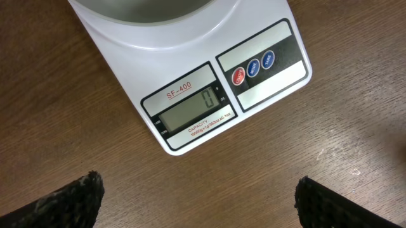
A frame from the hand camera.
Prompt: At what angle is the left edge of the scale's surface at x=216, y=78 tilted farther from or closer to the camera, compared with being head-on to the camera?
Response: closer by 10 degrees

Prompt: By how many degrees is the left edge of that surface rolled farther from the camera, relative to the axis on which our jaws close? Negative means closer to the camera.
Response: -6

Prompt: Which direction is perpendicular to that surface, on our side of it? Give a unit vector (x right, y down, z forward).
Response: (0.11, 0.25, -0.96)

